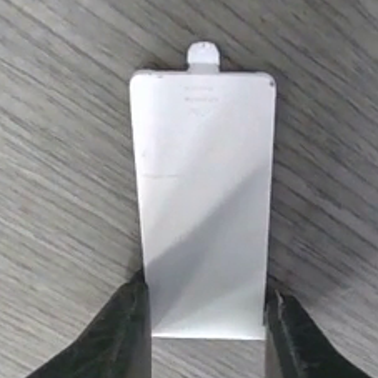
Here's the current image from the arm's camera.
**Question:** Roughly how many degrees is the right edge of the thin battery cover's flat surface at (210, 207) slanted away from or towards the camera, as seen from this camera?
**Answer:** Towards by 3°.

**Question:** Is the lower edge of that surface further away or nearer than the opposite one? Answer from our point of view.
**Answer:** Further away.

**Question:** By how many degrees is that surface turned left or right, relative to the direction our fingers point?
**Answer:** Left by 1°.

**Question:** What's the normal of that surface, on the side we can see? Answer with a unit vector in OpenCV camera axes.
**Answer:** (-0.06, 0.55, -0.83)

